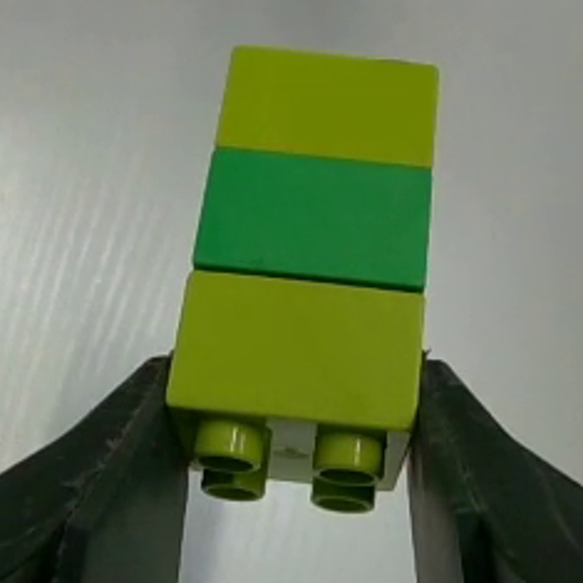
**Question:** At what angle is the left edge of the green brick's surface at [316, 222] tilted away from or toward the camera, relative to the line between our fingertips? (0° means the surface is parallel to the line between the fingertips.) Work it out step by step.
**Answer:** Normal (right, down, forward): (0.01, -0.45, -0.89)
Line between the fingertips: (1.00, -0.01, -0.05)
Result: toward the camera by 3 degrees

